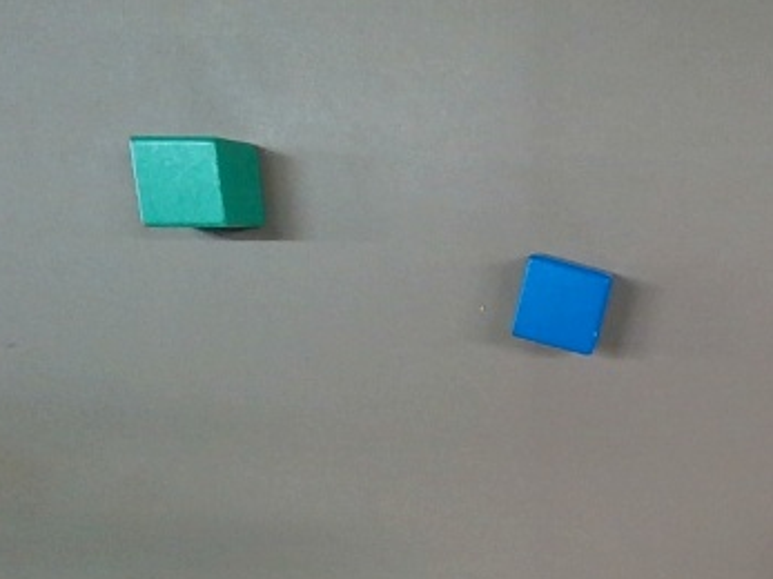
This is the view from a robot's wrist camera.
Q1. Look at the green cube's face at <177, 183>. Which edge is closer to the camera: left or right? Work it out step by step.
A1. Normal (right, down, forward): [-0.30, 0.07, -0.95]
Result: Right.

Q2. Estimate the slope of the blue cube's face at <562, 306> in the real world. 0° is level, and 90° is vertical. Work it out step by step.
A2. Normal (right, down, forward): [-0.29, 0.04, -0.96]
Up: [-0.30, 0.05, -0.95]
Result: 1 degree.

